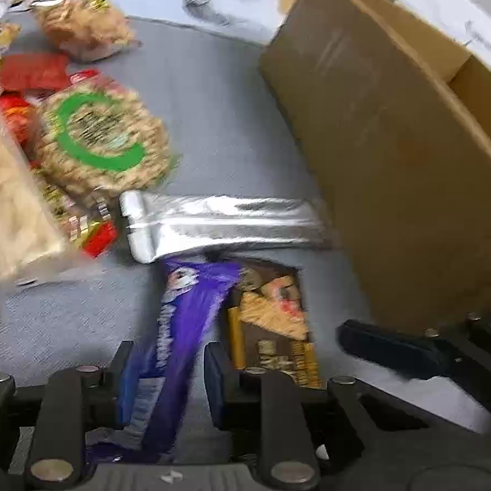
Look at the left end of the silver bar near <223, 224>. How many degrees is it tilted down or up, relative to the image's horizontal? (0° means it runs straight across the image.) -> 3 degrees down.
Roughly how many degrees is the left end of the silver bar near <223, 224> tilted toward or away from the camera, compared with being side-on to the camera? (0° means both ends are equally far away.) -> 35 degrees toward the camera.
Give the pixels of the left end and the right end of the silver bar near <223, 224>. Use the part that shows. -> <121, 230> and <326, 220>
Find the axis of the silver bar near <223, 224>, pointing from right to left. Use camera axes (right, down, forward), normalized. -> [-0.81, 0.07, -0.58]
